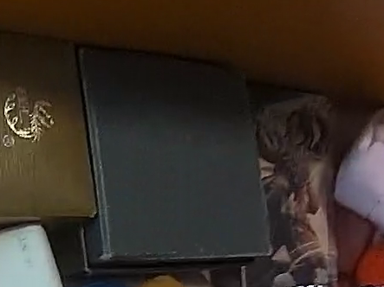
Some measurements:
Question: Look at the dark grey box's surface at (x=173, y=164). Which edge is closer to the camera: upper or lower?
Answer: Lower.

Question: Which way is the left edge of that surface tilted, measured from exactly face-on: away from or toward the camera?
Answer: Toward.

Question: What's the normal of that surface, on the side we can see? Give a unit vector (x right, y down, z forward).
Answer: x=0.63, y=-0.27, z=-0.73

